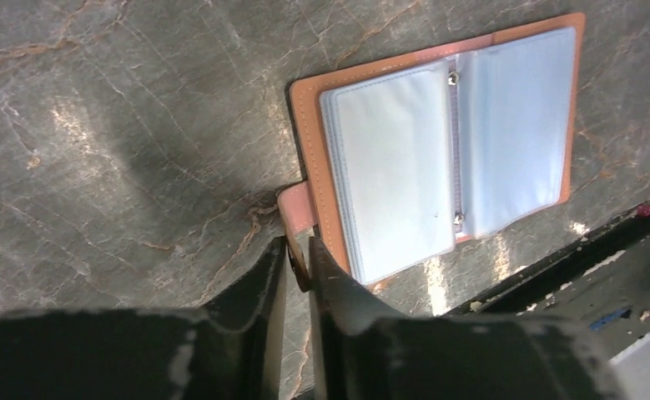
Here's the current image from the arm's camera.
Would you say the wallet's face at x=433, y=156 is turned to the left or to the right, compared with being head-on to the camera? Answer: right
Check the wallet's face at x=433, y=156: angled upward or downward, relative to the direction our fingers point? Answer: up
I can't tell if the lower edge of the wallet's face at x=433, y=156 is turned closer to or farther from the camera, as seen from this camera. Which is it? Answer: farther
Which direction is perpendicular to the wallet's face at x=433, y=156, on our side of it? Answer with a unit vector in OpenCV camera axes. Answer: x=0.36, y=0.30, z=-0.88
